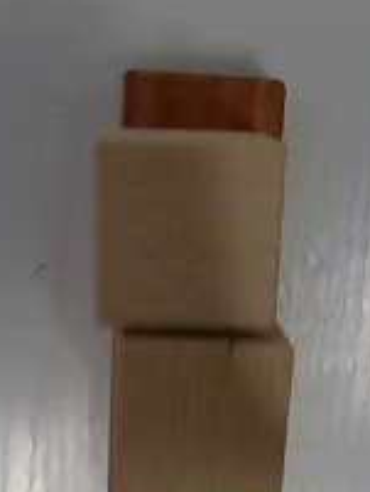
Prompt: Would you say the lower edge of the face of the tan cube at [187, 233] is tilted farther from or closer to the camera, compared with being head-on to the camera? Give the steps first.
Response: Normal (right, down, forward): [0.05, 0.16, -0.99]
Result: farther

